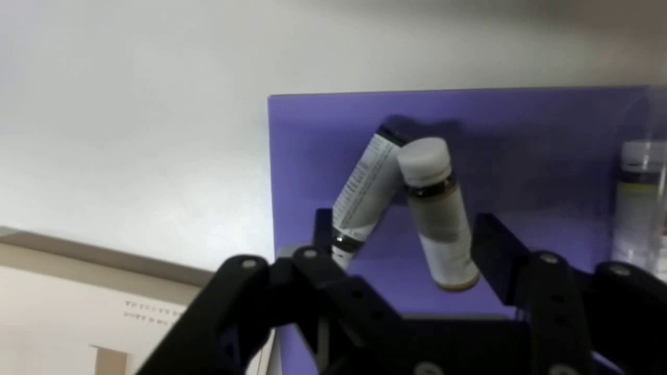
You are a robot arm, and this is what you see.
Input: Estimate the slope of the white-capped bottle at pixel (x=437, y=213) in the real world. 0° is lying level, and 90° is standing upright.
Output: 9°
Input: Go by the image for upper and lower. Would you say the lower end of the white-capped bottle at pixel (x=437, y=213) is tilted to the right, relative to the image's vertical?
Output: yep
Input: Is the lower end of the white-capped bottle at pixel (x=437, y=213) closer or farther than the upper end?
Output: farther
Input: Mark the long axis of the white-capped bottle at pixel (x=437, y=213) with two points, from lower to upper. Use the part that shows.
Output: (x=455, y=291) and (x=421, y=138)
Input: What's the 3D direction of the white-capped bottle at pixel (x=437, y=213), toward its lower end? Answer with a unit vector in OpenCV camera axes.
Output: [0.28, 0.91, 0.29]
